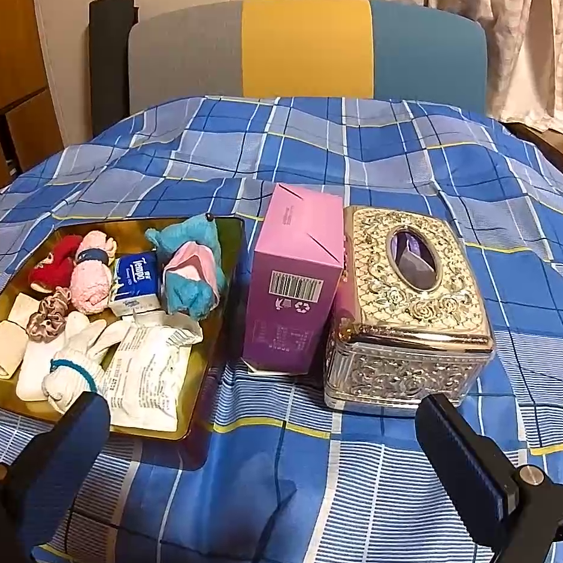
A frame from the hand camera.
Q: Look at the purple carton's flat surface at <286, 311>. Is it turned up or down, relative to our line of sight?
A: Down.
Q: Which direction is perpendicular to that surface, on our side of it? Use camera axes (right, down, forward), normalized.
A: [-0.14, 0.63, -0.76]
